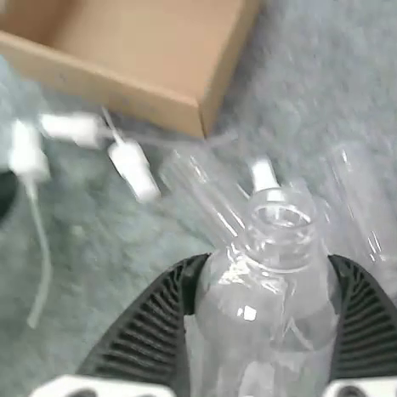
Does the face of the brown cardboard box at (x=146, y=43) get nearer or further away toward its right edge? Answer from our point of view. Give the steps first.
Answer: Normal (right, down, forward): x=-0.11, y=-0.29, z=-0.95
Result: nearer
